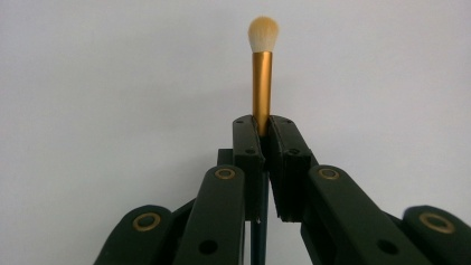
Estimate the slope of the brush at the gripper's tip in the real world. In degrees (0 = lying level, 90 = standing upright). 10°
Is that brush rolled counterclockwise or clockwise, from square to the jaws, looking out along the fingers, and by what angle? 1° CW
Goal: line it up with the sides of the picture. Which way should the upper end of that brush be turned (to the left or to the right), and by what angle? Turn it 1° left
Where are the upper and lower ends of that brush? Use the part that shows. (263,17) and (260,136)
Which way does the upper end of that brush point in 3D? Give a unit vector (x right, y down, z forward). (0.01, -1.00, -0.09)
